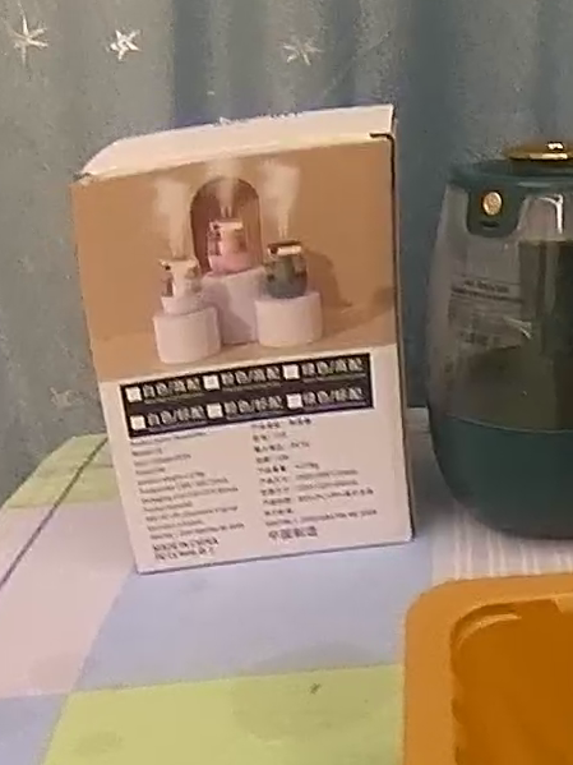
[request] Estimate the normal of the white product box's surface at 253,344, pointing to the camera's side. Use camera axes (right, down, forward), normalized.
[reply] x=-0.11, y=0.32, z=-0.94
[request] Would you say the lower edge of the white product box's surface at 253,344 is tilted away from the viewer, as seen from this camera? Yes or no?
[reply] Yes.
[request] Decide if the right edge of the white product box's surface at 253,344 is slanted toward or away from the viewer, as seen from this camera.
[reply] Toward.
